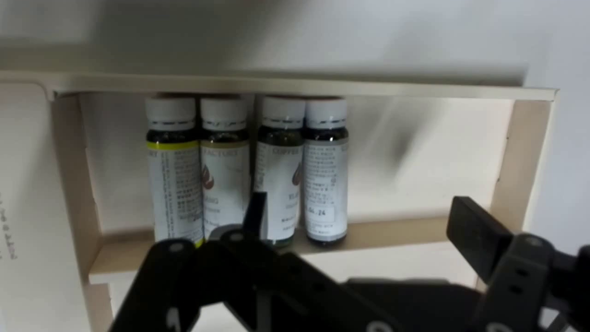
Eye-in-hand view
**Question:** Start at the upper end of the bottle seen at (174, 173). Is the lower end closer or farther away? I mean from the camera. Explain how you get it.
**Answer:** Ends: lower (180, 249); upper (168, 97)
Axis, upper to lower (right, down, forward): (-0.01, 0.97, 0.25)
Result: farther away

